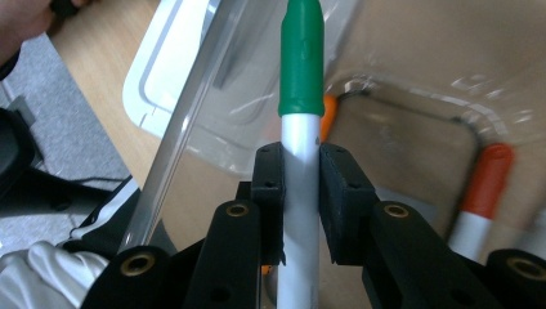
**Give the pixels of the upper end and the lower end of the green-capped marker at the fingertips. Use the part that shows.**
(x=304, y=0) and (x=300, y=115)

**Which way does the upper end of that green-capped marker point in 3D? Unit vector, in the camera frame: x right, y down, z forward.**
x=0.04, y=-1.00, z=0.02

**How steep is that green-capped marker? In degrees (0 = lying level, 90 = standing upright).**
6°

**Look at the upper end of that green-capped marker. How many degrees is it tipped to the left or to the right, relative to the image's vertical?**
to the right by 2°

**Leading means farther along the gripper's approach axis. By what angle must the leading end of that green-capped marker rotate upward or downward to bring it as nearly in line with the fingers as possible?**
turn it downward by 71°

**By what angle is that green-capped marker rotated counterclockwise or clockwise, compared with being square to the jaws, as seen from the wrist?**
clockwise by 2°

